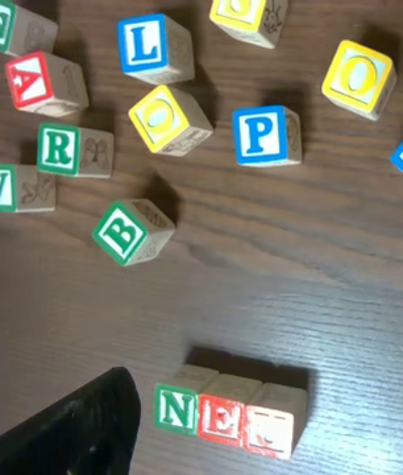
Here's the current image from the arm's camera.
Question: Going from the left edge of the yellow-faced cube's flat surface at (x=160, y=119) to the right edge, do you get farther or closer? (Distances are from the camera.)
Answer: Closer

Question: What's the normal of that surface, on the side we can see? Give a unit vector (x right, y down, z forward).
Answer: (-0.50, 0.11, -0.86)

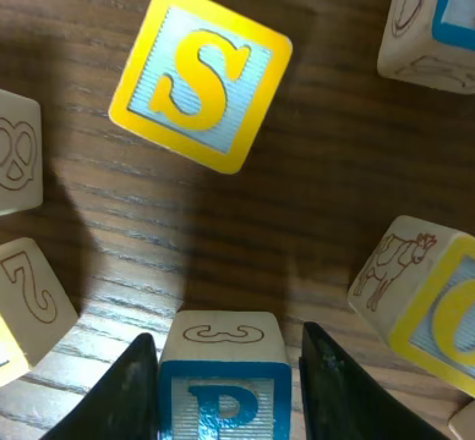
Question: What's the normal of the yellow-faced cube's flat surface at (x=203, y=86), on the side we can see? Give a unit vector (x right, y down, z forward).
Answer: (0.02, 0.13, -0.99)

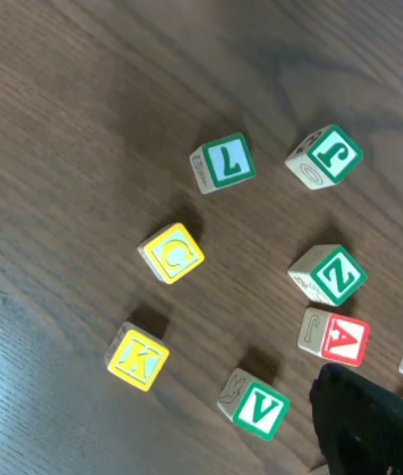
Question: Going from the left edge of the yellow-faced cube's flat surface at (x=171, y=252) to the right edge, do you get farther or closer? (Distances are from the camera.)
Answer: Farther

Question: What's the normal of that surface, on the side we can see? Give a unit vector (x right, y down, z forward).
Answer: (0.28, -0.02, -0.96)

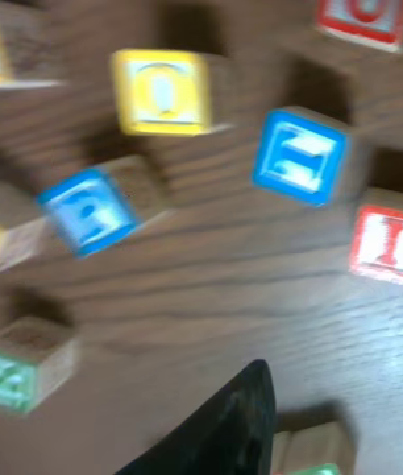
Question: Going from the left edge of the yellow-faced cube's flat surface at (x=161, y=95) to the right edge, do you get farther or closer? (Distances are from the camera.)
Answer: Closer

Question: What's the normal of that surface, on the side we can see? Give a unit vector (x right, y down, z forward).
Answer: (-0.40, 0.33, -0.86)

